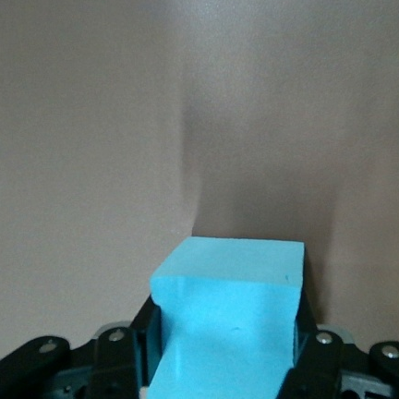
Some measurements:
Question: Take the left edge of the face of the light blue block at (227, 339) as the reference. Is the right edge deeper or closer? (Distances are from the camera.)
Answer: Closer.

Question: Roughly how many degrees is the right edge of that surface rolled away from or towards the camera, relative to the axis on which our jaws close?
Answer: Towards by 6 degrees.

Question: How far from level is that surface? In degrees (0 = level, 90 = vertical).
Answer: 5 degrees.

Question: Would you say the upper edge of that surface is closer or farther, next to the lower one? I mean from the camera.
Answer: Closer.

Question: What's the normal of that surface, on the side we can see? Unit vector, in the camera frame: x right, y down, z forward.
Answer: (-0.25, 0.12, -0.96)

